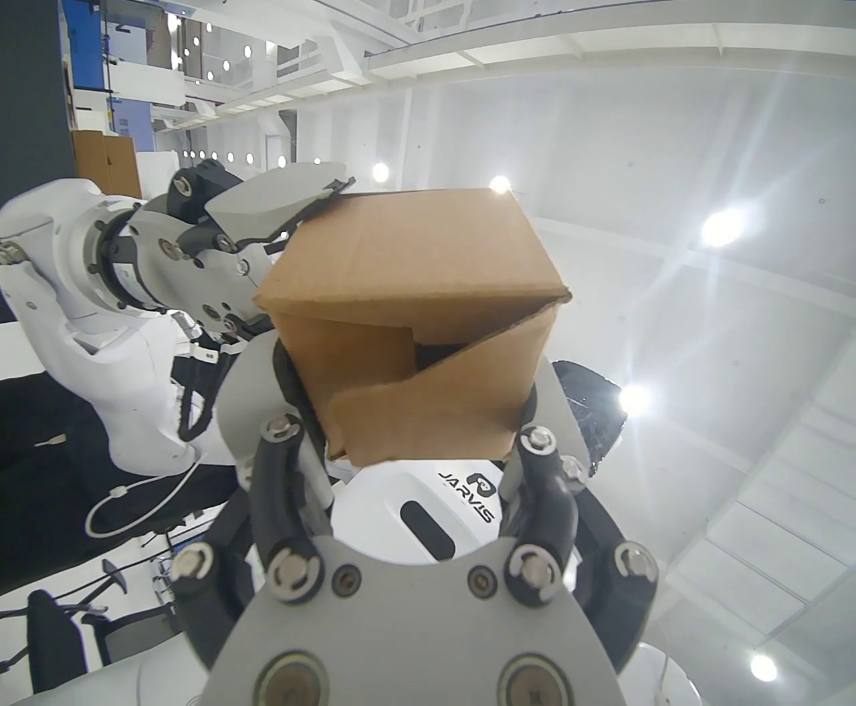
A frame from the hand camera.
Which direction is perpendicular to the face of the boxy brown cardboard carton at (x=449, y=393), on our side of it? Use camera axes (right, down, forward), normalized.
[0.05, 0.61, -0.79]
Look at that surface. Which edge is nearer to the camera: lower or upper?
upper
